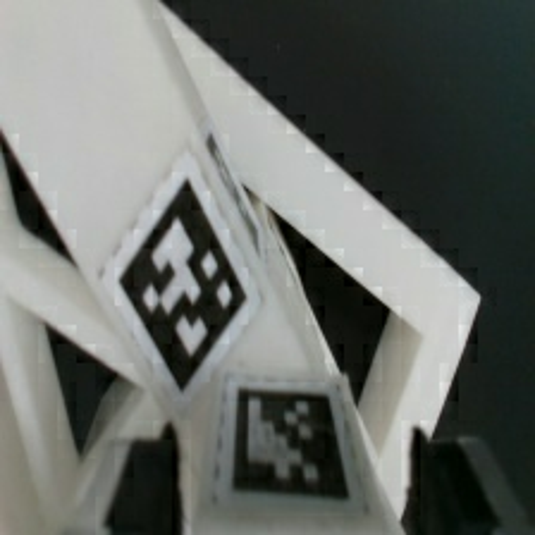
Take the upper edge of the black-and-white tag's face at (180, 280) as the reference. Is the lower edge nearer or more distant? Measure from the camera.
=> more distant
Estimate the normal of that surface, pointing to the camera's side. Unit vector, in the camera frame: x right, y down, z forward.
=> x=0.09, y=0.29, z=-0.95
